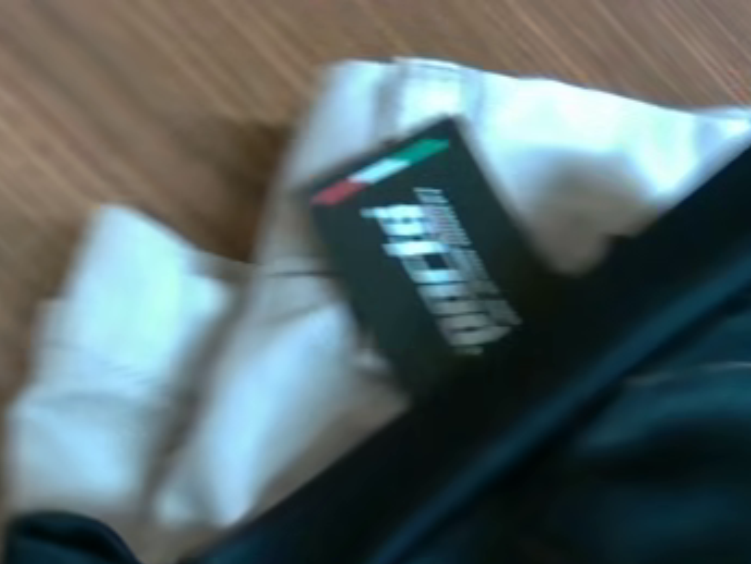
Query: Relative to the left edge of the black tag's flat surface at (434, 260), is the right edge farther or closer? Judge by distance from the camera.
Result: Farther
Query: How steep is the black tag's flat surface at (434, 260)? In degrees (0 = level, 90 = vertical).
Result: 11°
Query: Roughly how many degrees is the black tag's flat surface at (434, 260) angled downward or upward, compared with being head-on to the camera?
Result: 24° upward
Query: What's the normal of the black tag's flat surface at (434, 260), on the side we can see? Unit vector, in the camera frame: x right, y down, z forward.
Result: (0.19, -0.36, -0.91)
